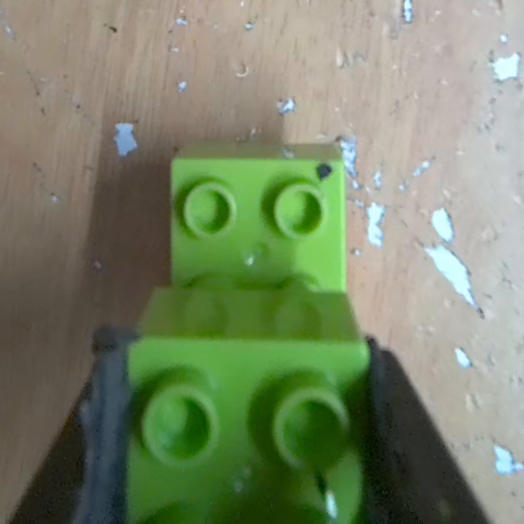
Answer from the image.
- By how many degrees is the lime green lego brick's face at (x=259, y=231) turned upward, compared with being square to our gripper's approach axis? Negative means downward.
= 25
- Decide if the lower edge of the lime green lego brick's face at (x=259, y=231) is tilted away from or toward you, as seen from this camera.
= Away from me.
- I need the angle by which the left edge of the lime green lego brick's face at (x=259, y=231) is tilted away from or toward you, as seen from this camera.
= 0°.
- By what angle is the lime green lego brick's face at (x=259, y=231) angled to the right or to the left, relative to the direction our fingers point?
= To the left by 2°.
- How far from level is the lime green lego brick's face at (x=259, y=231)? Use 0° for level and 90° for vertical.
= 5°.
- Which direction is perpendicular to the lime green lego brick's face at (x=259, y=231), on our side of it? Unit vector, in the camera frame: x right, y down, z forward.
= x=0.00, y=0.37, z=-0.93
